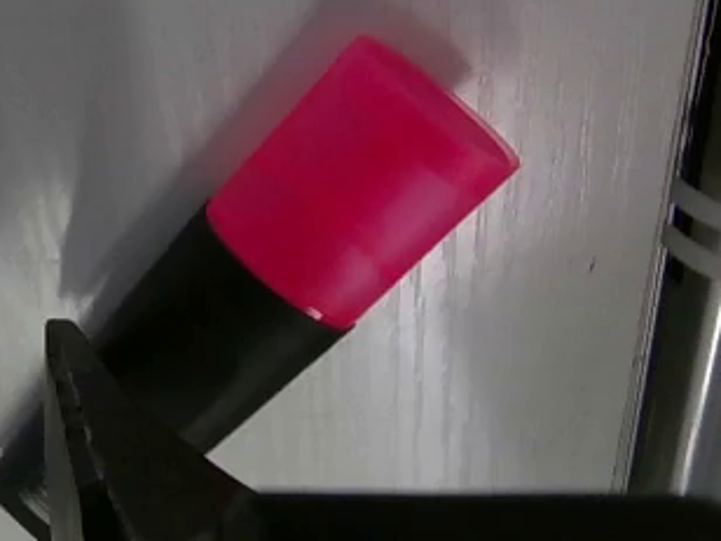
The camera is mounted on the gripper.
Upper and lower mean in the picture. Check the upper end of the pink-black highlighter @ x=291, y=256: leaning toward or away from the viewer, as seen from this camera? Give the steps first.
Ends: upper x=452, y=94; lower x=141, y=406
Axis, lower to upper (right, down, forward): [0.66, -0.65, -0.37]
Result: Toward the viewer.

